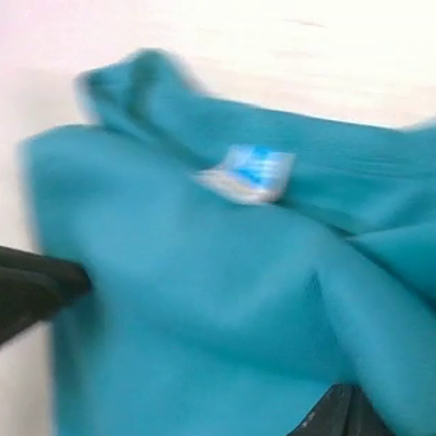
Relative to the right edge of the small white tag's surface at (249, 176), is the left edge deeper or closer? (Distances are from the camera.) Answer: Deeper
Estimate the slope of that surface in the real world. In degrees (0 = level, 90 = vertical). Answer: 13°
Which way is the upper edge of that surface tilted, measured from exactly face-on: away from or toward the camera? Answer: Away
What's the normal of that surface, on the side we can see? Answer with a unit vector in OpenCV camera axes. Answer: x=-0.79, y=-0.21, z=-0.57
